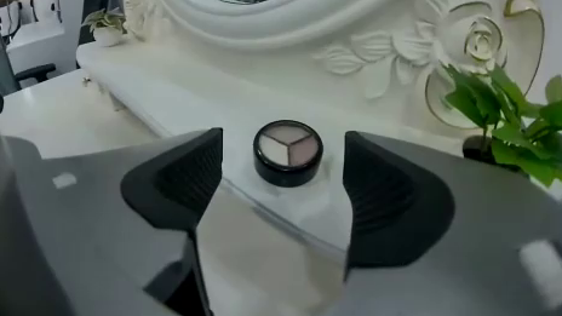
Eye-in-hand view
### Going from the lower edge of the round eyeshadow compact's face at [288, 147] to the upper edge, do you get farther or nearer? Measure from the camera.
farther

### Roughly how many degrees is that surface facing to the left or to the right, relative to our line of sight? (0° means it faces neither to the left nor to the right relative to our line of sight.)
right by 5 degrees

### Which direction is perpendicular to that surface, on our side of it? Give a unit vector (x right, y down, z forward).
[0.04, -0.60, -0.80]

